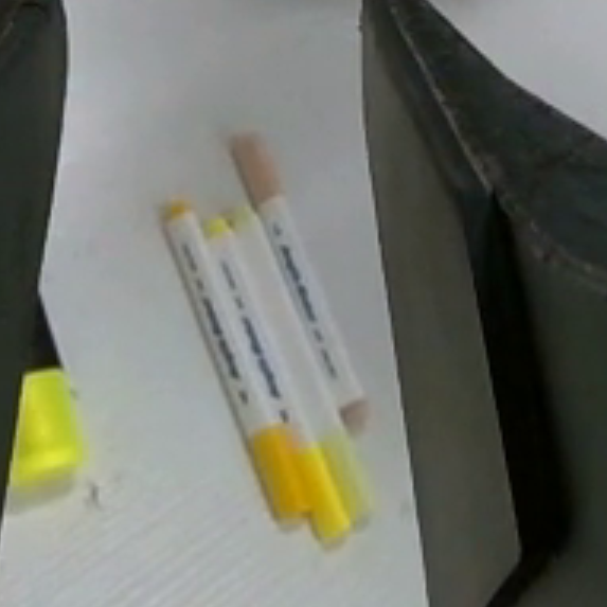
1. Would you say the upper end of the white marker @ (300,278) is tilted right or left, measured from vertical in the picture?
Left
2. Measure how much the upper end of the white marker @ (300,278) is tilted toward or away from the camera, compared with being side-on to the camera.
Away from the camera by 13°
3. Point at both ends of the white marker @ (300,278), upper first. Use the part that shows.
(243,135) and (361,430)
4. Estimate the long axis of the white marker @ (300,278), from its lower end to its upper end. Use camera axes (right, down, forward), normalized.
(-0.37, -0.90, 0.21)
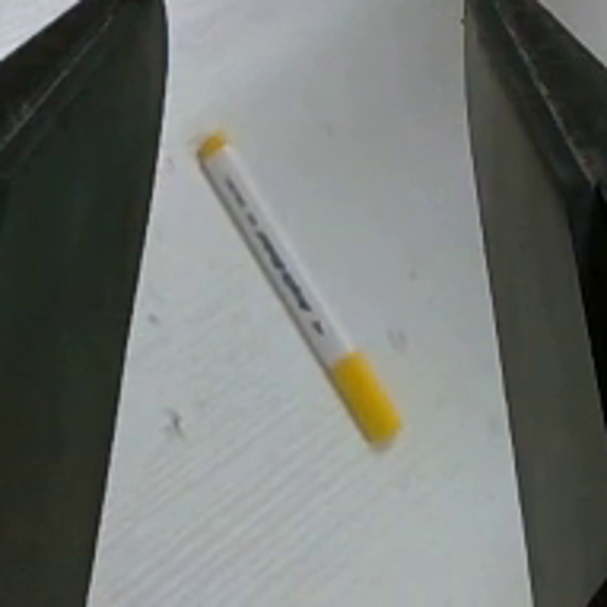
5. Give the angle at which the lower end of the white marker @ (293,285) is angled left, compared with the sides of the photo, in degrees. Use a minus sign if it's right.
-32
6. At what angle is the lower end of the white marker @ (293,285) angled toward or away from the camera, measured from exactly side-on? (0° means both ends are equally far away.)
Toward the camera by 3°
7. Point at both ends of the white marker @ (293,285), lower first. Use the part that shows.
(390,440) and (203,140)
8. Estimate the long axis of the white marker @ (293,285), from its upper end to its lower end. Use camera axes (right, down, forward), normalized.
(0.55, 0.83, -0.04)
